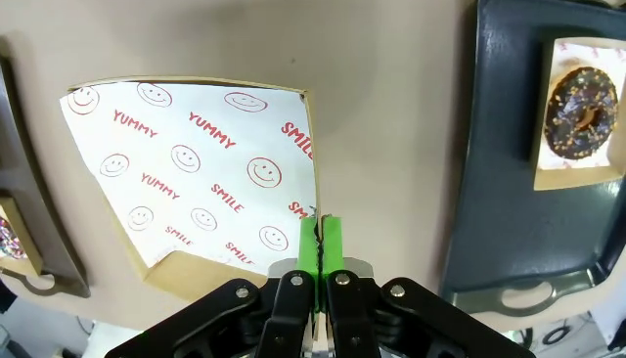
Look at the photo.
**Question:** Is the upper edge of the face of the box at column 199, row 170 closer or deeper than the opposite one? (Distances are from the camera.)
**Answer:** Closer.

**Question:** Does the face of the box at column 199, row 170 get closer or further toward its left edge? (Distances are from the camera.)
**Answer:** Further.

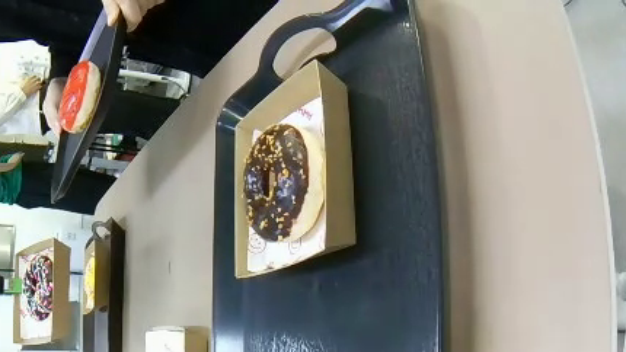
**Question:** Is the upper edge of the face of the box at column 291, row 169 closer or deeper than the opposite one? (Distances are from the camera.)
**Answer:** Deeper.

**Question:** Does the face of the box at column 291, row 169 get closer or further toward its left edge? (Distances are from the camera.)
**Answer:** Further.

